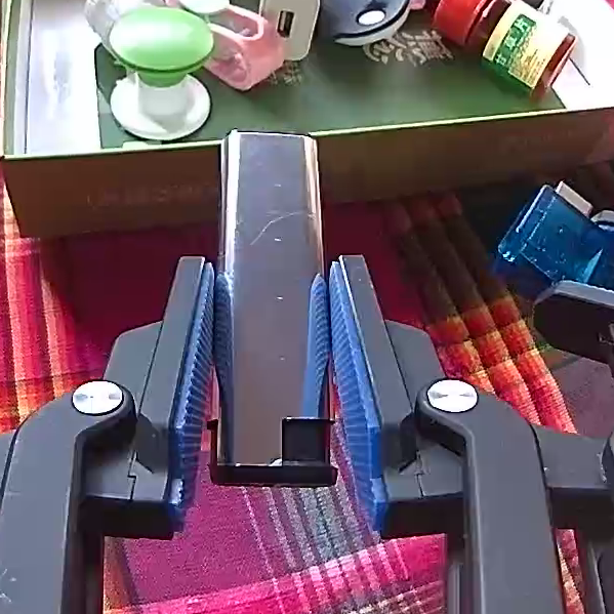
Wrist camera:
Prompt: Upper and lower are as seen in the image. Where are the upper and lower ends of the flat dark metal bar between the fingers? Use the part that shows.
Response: (275, 132) and (275, 487)

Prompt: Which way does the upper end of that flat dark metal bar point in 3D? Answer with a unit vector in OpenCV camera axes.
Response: (-0.03, -0.91, 0.42)

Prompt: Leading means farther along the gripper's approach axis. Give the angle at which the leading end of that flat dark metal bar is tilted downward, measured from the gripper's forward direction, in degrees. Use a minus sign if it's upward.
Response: -32

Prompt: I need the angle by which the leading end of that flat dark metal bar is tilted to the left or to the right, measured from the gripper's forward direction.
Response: 1 deg right.

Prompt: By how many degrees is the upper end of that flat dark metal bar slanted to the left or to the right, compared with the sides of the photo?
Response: 0 deg.

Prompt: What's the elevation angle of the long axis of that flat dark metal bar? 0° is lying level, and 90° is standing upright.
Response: 1 deg.

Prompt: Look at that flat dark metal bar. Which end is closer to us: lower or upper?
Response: Lower.

